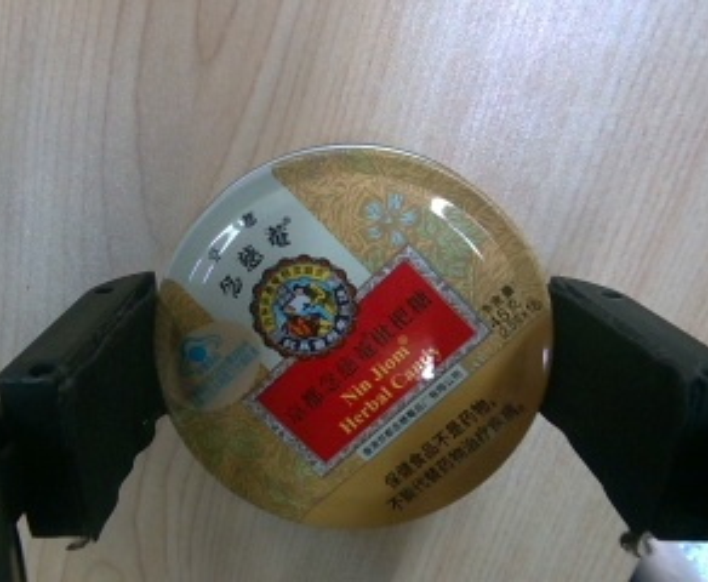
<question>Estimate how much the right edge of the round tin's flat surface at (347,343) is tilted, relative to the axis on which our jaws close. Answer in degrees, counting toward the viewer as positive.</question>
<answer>2</answer>
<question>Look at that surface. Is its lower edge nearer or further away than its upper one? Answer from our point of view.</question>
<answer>further away</answer>
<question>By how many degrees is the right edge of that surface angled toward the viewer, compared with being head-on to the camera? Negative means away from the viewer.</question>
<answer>-3</answer>
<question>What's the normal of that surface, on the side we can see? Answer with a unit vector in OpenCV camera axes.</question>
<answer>x=0.07, y=0.21, z=-0.98</answer>
